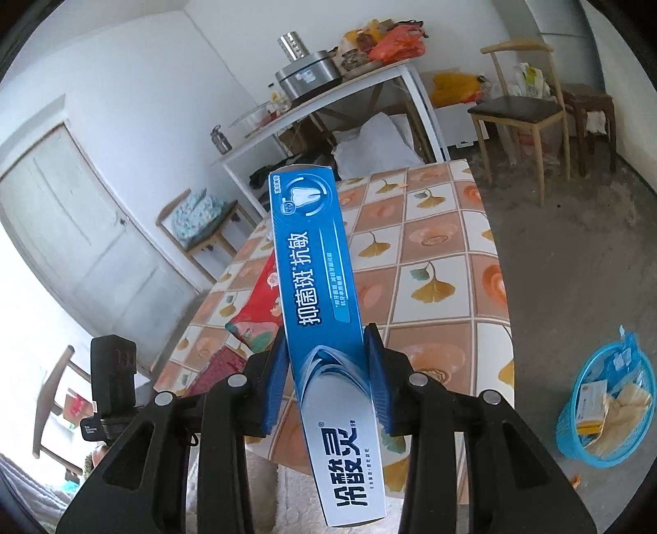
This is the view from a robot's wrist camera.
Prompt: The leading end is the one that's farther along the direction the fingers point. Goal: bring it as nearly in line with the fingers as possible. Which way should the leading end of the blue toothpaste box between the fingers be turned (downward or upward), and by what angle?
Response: turn it downward by 63 deg

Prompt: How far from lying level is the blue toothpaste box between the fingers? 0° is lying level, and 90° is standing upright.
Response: 39 deg

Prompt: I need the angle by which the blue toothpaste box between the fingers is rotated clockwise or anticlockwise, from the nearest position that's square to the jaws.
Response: anticlockwise by 11 deg

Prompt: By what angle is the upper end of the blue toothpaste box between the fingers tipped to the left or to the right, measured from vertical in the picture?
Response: to the left by 10 deg

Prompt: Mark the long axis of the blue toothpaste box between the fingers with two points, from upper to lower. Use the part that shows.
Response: (296, 164) and (361, 523)

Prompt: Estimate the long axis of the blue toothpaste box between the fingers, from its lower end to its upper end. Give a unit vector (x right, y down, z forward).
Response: (-0.17, -0.96, 0.22)

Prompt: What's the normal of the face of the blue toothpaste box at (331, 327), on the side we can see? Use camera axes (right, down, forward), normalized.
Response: (0.01, -0.23, -0.97)

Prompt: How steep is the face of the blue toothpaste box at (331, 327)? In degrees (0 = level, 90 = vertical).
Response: 46 deg

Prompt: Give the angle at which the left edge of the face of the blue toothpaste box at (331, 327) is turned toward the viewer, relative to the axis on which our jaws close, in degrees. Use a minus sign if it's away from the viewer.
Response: 0

